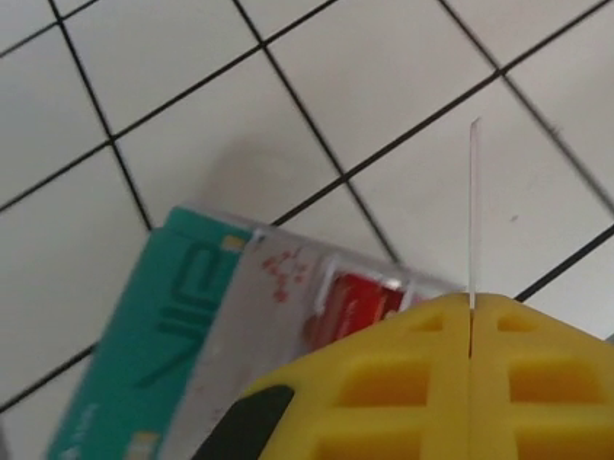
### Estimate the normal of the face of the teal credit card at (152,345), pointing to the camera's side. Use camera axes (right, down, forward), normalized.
x=0.02, y=-0.12, z=-0.99

